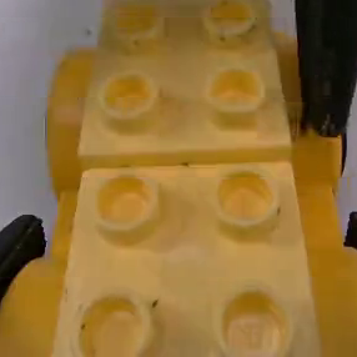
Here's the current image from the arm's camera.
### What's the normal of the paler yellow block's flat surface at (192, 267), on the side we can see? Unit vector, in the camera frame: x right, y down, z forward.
(-0.09, -0.47, -0.88)

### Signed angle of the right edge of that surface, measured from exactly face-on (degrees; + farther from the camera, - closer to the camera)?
-4

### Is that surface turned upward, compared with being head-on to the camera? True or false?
True

